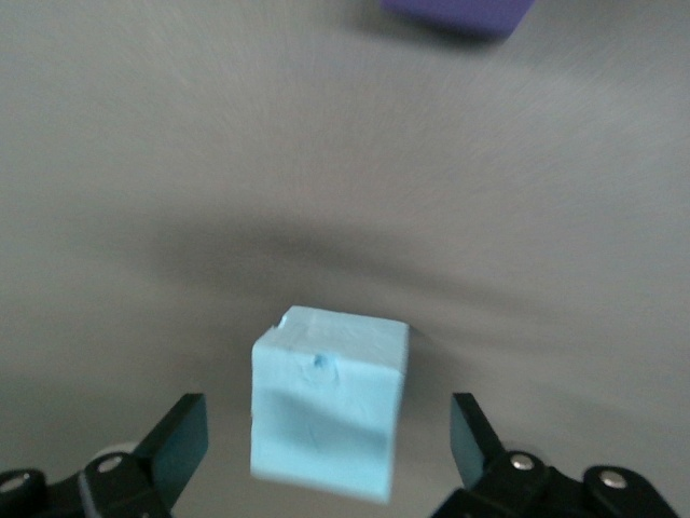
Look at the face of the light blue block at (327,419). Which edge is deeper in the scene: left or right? left
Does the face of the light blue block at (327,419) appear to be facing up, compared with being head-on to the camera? no
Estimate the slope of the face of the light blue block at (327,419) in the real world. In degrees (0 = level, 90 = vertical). 2 degrees
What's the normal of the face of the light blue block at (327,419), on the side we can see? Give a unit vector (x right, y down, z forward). [-0.11, 0.17, -0.98]
